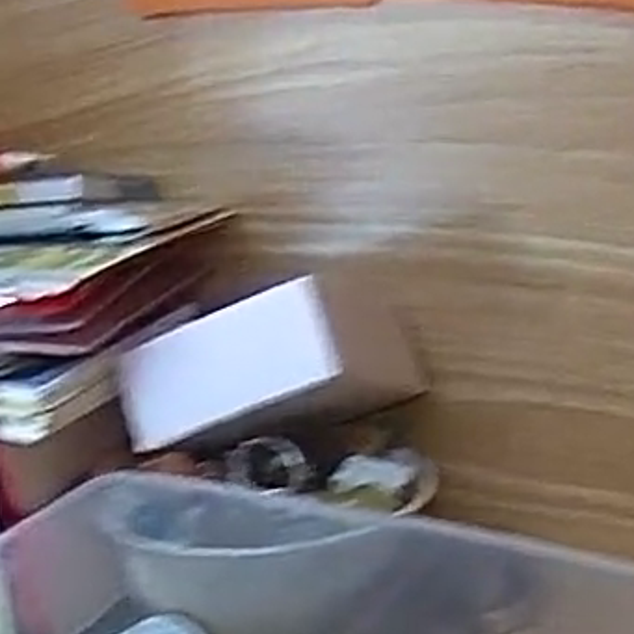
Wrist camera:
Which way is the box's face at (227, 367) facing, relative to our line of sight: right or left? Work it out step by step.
Normal (right, down, forward): (-0.42, -0.06, -0.91)
Result: left
